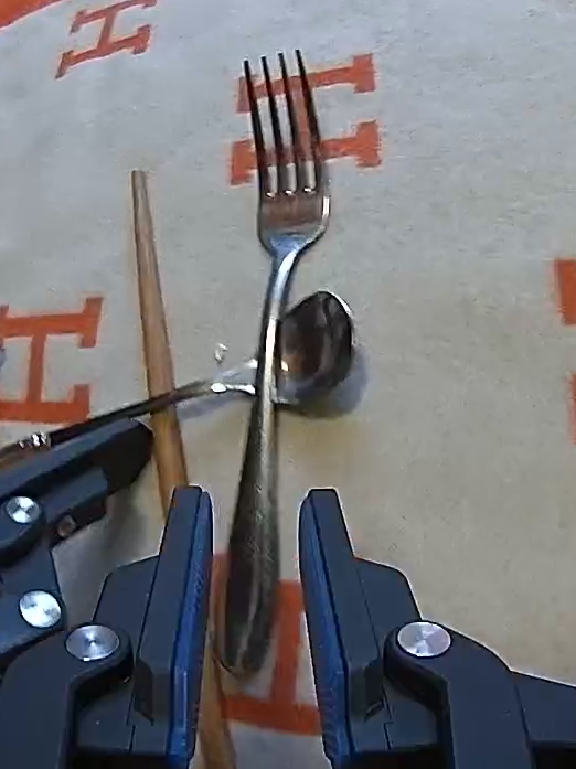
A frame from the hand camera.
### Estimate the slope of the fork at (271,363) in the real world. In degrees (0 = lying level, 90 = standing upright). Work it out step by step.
Ends: upper (297,50); lower (241,675)
Axis, lower to upper (right, down, forward): x=0.08, y=-0.95, z=0.29
Up: x=-0.36, y=-0.30, z=-0.88
Result: 0 deg.

